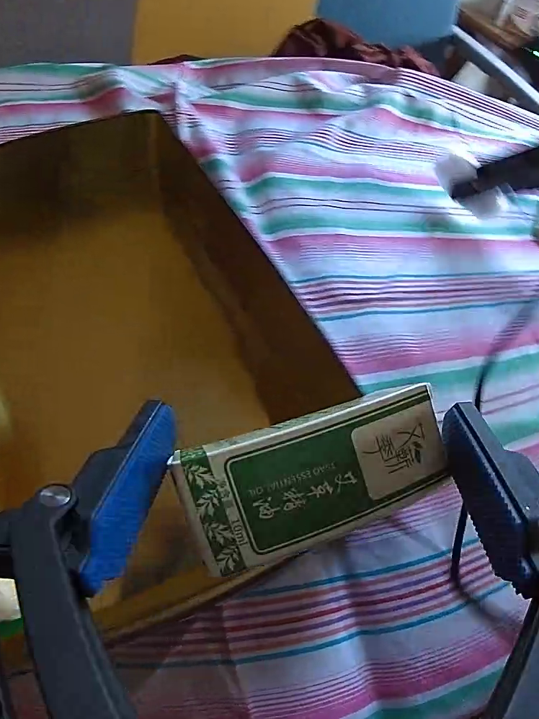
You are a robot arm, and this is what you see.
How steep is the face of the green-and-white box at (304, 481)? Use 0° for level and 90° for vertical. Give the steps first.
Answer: Normal (right, down, forward): x=0.14, y=-0.23, z=-0.96
Up: x=0.16, y=-0.50, z=-0.85
Result: 17 deg
